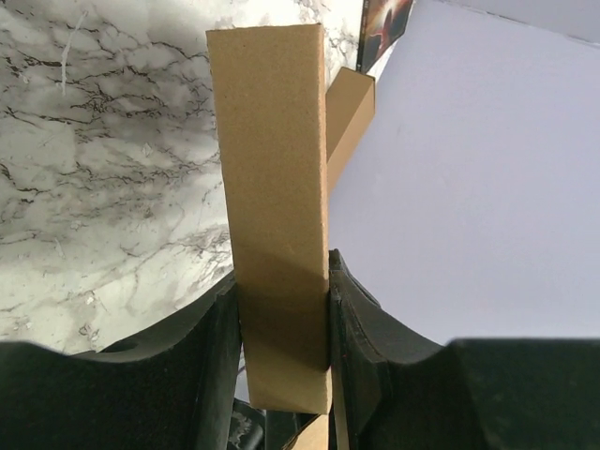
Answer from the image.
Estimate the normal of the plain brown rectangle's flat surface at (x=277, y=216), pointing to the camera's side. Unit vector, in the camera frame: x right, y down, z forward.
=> [-0.07, 0.36, -0.93]
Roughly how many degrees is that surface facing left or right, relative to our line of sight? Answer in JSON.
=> {"direction": "left", "degrees": 8}
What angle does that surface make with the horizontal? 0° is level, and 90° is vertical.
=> 69 deg
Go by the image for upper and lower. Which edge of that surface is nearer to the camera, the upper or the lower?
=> upper
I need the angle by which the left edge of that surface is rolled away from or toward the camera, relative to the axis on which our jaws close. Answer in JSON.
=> {"direction": "away", "degrees": 4}
